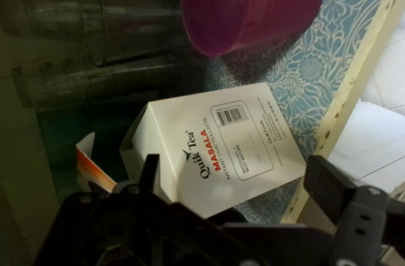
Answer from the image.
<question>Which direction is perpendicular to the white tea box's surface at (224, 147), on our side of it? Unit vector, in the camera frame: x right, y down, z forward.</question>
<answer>x=0.41, y=-0.36, z=-0.84</answer>
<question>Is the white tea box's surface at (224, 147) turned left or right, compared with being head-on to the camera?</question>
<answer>right</answer>
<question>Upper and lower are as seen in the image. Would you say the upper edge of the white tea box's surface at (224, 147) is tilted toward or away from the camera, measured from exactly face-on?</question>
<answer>away</answer>
